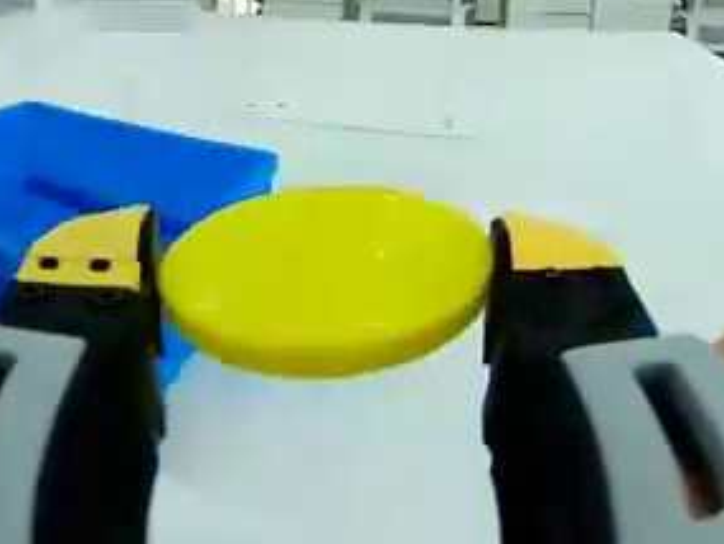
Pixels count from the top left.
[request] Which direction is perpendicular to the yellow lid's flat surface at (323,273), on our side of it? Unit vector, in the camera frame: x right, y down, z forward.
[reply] (0.02, -0.76, -0.65)
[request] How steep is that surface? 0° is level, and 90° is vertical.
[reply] 3°
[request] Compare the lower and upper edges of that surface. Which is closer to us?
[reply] lower
